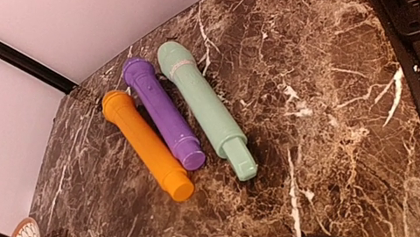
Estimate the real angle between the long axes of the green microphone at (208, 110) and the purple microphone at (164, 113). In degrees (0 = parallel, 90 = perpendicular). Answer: 4°.
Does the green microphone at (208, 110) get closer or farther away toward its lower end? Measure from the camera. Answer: Closer.
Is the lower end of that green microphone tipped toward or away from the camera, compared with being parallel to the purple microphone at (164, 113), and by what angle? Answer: 2° away from the camera.
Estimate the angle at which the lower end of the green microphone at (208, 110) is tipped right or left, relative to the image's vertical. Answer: 33° right.
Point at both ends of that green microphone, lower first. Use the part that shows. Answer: (250, 178) and (163, 44)
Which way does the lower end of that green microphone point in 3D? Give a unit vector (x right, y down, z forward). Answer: x=0.39, y=0.63, z=-0.67
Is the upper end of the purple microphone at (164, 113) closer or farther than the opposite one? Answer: Farther.
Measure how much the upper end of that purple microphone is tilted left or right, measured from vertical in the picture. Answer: 32° left.
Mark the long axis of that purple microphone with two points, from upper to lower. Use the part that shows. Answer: (129, 58) and (197, 169)
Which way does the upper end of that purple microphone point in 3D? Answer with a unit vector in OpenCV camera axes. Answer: x=-0.44, y=-0.57, z=0.69
